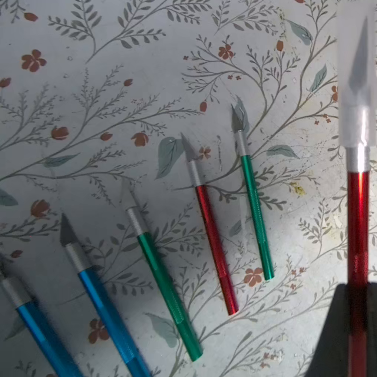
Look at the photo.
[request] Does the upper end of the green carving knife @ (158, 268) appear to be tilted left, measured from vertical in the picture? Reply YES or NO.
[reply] YES
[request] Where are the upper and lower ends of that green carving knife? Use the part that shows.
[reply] (119, 180) and (198, 358)
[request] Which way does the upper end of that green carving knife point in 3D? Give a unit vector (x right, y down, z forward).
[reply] x=-0.39, y=-0.89, z=0.24
